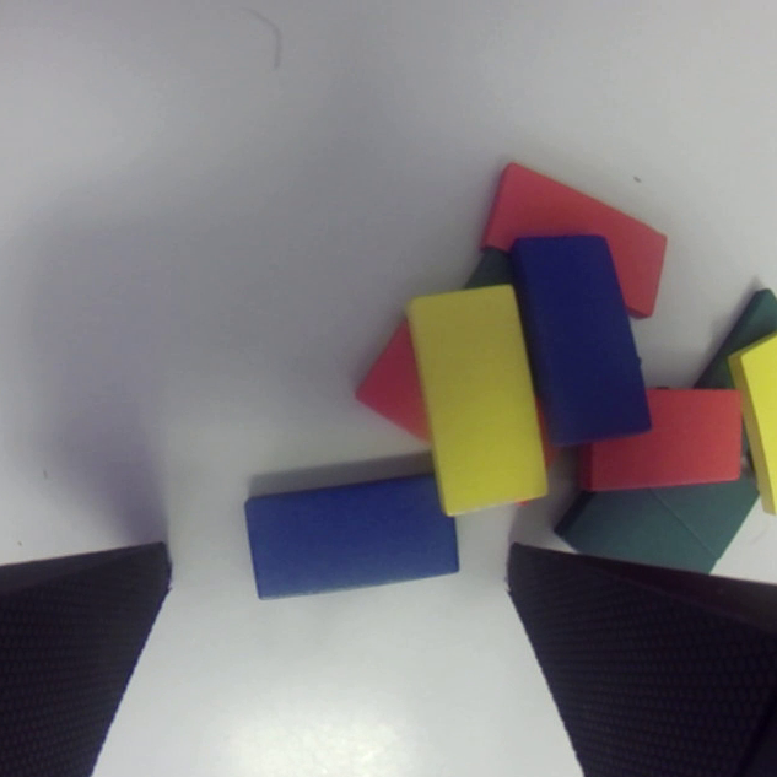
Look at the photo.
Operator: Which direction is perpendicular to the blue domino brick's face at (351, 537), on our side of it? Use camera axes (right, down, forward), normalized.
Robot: x=0.09, y=-0.02, z=-1.00
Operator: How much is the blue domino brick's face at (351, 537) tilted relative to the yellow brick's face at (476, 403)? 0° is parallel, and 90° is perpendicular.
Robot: 2 degrees
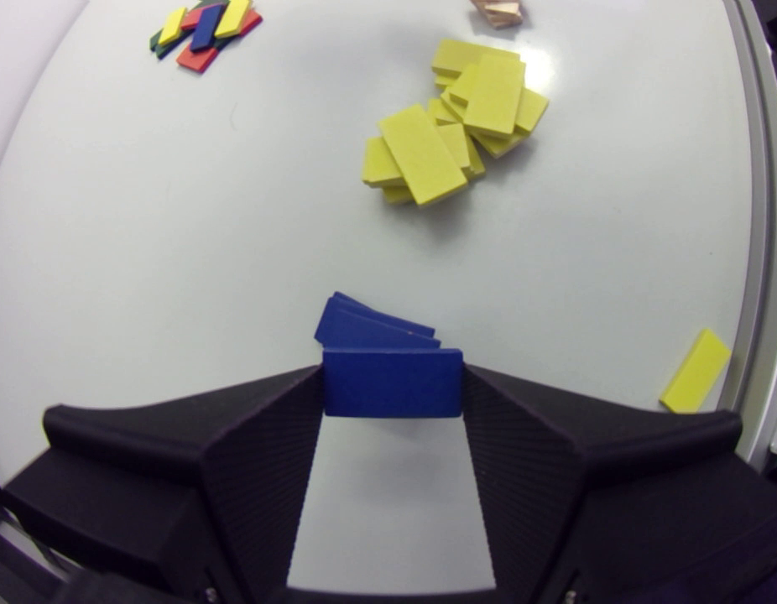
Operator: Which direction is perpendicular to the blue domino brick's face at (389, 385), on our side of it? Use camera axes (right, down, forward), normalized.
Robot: x=-0.05, y=-0.04, z=-1.00
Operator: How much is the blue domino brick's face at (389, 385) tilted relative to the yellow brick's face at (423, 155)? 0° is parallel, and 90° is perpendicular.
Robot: 11 degrees
